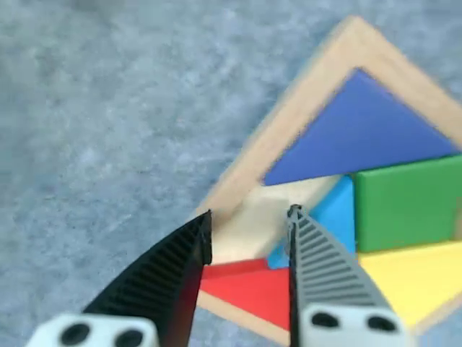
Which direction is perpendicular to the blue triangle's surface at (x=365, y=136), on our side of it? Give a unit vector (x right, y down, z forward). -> (-0.02, 0.43, -0.90)
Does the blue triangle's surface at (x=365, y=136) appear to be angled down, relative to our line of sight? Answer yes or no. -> Yes.
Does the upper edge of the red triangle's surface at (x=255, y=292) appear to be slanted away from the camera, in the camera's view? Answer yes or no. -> No.
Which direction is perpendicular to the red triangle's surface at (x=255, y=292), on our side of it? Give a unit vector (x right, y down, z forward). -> (0.00, 0.46, -0.89)
